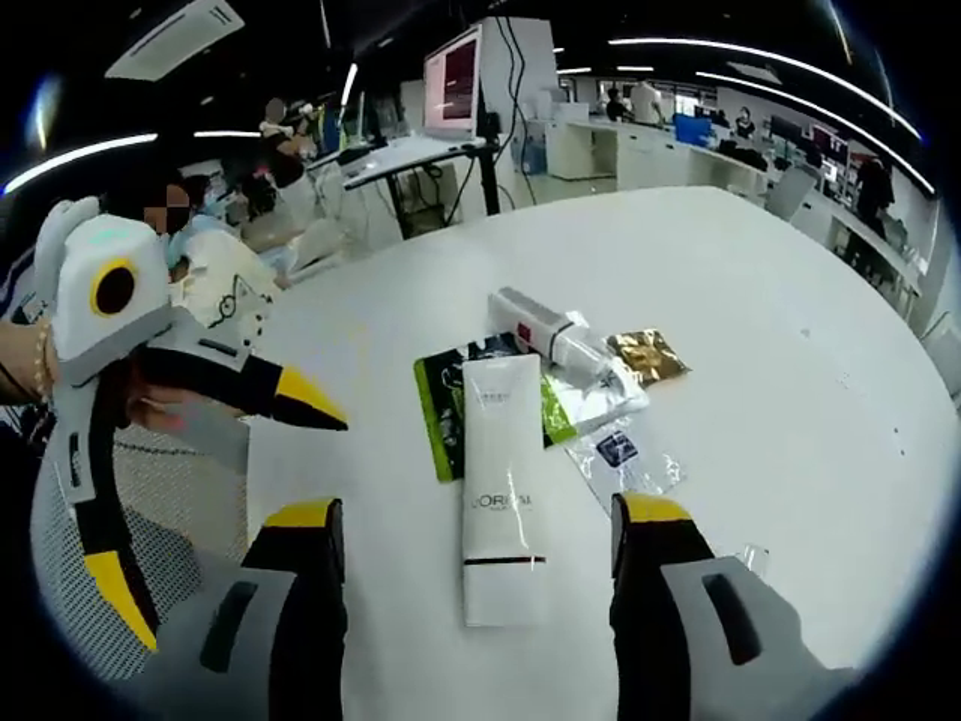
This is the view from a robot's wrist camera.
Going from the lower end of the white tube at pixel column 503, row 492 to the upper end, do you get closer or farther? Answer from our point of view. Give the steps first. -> Ends: upper column 500, row 355; lower column 501, row 626
Axis, lower to upper (right, down, forward): [0.03, -0.64, 0.77]
Result: Farther
